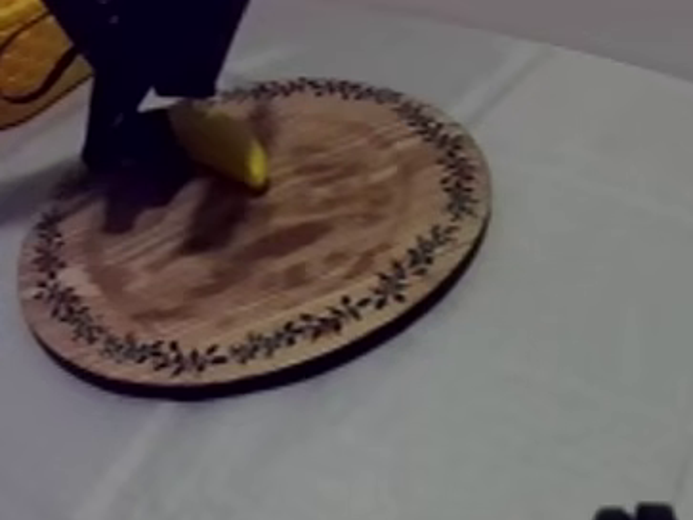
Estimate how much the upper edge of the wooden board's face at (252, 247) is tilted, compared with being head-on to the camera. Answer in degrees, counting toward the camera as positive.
-53
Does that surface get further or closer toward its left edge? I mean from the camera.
Further
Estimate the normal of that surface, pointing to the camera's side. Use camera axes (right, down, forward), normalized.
x=-0.10, y=-0.78, z=-0.62
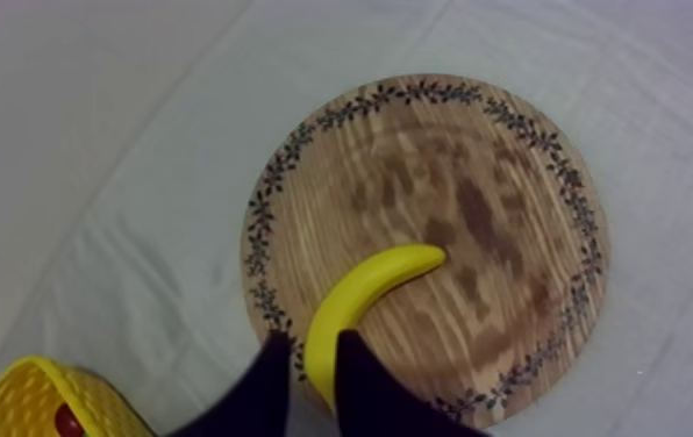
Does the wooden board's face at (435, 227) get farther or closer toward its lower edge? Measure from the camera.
Closer
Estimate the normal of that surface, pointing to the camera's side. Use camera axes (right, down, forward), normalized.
x=-0.21, y=-0.27, z=-0.94
